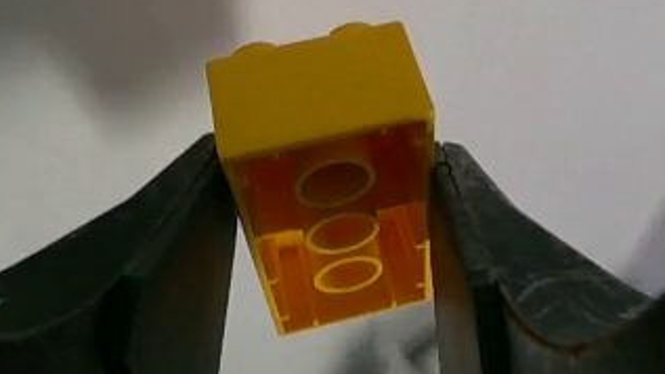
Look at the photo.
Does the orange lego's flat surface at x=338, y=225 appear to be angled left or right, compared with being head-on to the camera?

right

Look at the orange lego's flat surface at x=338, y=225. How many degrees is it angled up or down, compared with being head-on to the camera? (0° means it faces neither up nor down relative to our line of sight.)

down by 54°

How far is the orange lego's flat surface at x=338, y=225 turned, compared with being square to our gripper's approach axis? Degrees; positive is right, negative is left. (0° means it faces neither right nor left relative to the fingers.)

13

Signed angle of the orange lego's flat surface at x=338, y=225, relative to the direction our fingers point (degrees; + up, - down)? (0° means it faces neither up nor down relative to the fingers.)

7

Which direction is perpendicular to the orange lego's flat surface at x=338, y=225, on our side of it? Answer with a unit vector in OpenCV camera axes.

x=0.18, y=0.77, z=-0.61

